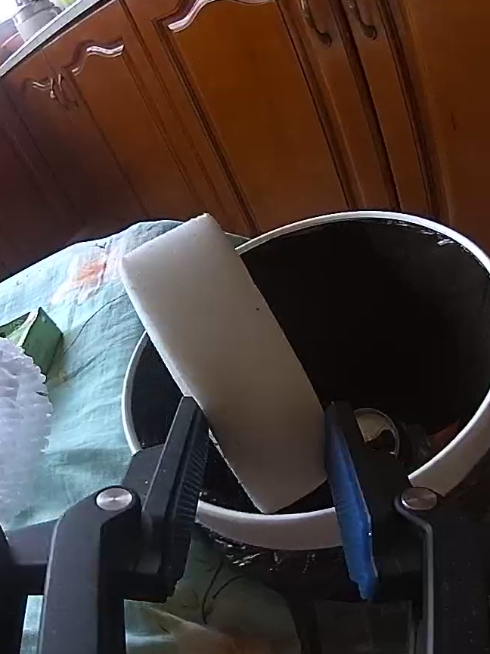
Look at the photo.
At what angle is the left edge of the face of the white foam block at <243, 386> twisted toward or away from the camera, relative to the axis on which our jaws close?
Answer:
1 degree toward
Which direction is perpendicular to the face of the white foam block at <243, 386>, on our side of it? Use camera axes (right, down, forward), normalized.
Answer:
x=-0.01, y=0.05, z=-1.00
